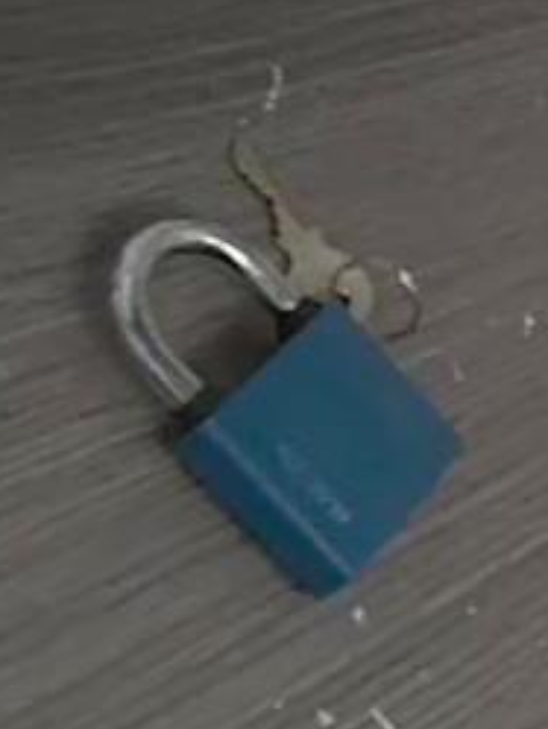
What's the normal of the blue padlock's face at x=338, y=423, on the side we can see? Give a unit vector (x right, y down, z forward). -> (0.51, -0.42, -0.75)
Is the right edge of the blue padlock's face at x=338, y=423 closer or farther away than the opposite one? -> farther away
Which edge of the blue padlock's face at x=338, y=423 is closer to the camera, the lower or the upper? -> lower
